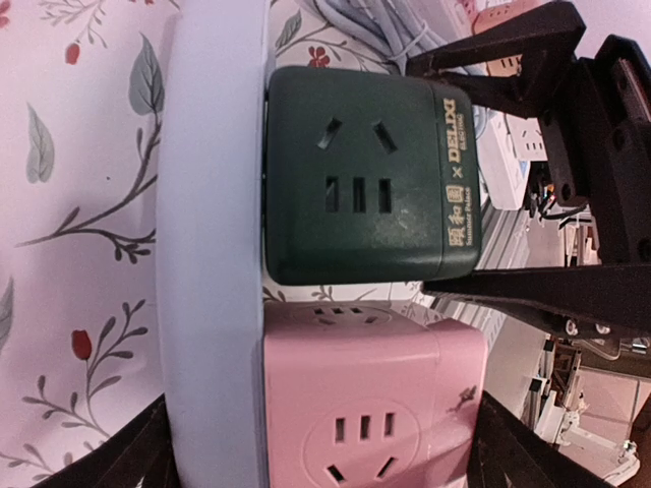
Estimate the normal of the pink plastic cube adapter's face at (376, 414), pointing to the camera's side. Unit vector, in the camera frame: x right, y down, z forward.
x=0.17, y=-0.01, z=-0.99
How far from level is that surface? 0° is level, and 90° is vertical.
34 degrees.
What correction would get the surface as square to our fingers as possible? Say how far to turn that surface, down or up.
Turn it 26 degrees down.
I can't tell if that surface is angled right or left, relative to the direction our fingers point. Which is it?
Right.
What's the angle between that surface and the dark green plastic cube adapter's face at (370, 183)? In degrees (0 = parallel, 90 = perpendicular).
1 degree.
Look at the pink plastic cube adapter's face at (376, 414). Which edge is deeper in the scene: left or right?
The right edge.
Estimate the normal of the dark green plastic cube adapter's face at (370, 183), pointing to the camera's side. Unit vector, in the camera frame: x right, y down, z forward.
x=0.18, y=-0.02, z=-0.98
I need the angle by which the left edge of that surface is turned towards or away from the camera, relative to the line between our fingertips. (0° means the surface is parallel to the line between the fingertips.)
10 degrees towards the camera.
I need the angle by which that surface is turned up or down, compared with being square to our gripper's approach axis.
27 degrees up.
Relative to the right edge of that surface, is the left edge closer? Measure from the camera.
Yes.
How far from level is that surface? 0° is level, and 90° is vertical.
33 degrees.
